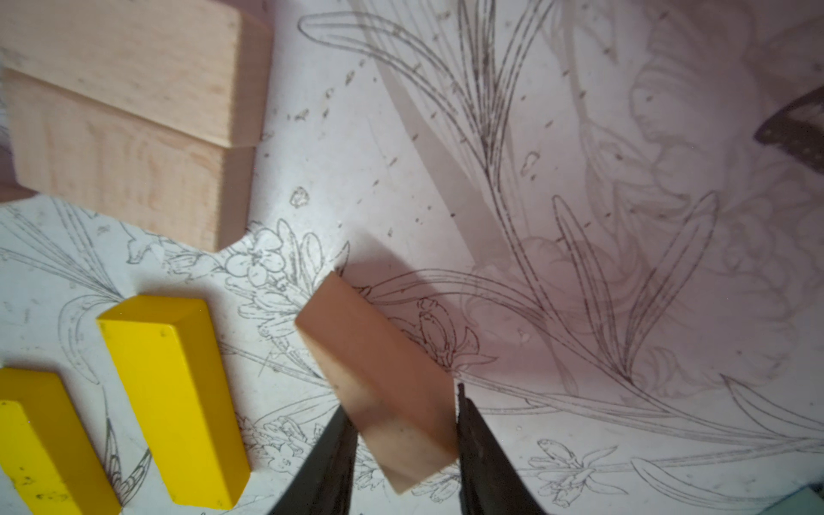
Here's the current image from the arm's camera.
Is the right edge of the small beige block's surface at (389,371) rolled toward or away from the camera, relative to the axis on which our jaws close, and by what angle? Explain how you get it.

Normal (right, down, forward): x=0.67, y=-0.66, z=-0.35
Line between the fingertips: x=1.00, y=0.01, z=0.02
Result: 41 deg away from the camera

